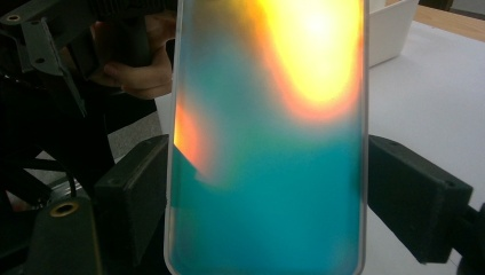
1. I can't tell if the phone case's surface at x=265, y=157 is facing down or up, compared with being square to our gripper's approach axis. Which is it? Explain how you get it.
Normal (right, down, forward): x=0.01, y=-0.05, z=-1.00
Fingers: x=-0.01, y=-0.31, z=0.95
Result: Up
